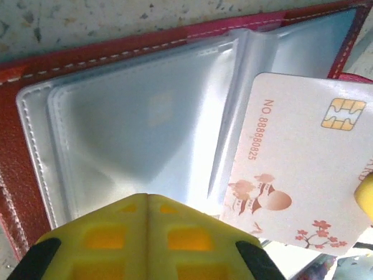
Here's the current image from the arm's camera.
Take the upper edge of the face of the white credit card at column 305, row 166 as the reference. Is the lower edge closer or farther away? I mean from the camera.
Farther away.
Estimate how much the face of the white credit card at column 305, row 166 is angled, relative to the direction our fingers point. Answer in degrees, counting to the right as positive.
-14
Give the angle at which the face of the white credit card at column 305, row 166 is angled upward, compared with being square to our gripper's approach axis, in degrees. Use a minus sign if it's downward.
-5
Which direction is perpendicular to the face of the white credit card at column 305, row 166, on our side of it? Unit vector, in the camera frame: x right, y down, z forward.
x=-0.13, y=0.60, z=-0.79
